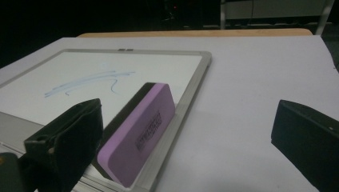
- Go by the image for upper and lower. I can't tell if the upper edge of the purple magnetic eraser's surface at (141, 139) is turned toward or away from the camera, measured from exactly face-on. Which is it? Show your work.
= Normal (right, down, forward): [0.86, 0.08, -0.50]
Result: Toward.
